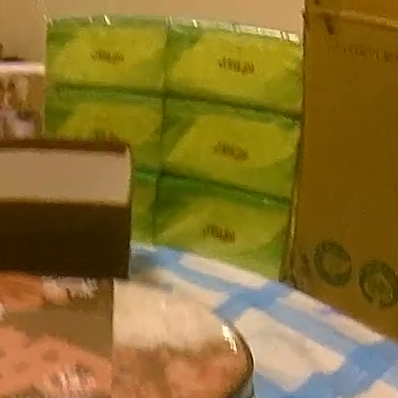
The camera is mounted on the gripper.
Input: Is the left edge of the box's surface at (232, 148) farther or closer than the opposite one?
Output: Farther
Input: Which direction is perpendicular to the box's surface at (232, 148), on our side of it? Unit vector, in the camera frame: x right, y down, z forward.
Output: [-0.35, 0.06, -0.94]
